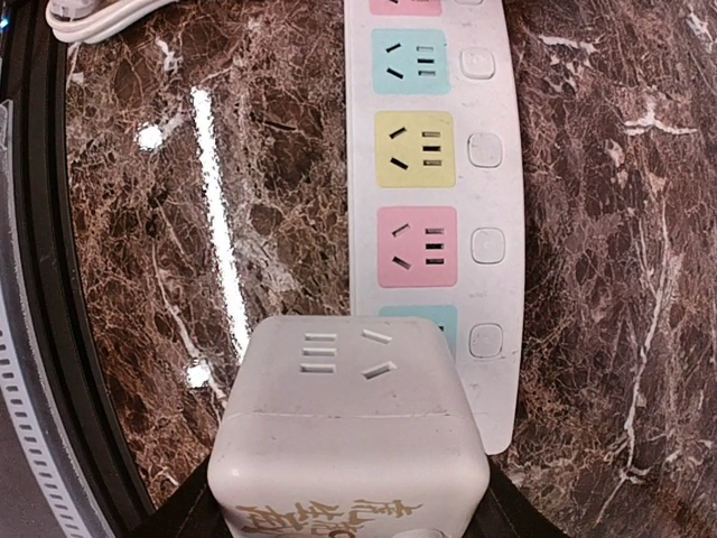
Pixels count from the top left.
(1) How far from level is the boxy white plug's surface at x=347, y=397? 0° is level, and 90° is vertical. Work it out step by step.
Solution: Normal (right, down, forward): x=0.04, y=-0.91, z=-0.40
Up: x=-0.02, y=0.08, z=-1.00
Result: 71 degrees
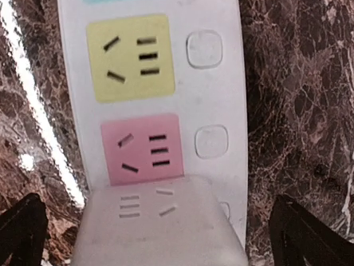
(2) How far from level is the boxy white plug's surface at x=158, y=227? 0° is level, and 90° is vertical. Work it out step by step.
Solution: Normal (right, down, forward): x=-0.09, y=-0.90, z=-0.42
Up: x=0.15, y=0.33, z=-0.93
Result: 85 degrees
